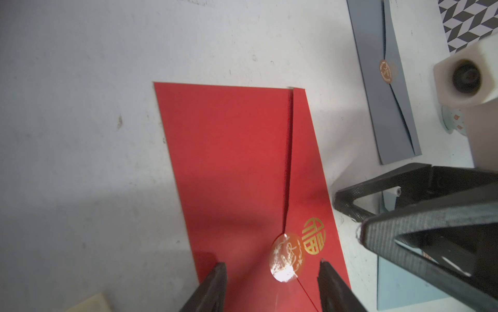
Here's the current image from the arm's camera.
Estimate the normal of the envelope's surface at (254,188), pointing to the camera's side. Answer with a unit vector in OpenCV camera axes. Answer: x=0.42, y=-0.19, z=-0.89
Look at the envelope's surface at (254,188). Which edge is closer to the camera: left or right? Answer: left
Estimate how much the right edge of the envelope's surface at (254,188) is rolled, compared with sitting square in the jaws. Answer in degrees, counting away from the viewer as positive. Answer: 29
